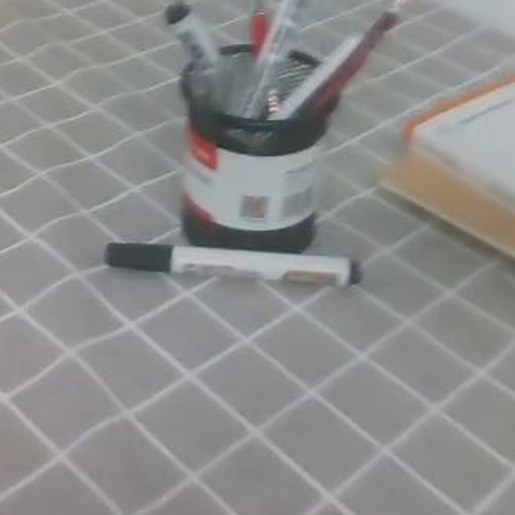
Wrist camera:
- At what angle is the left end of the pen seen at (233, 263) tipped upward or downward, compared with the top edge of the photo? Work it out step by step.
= Ends: left (104, 254); right (361, 272)
Result: 4° upward
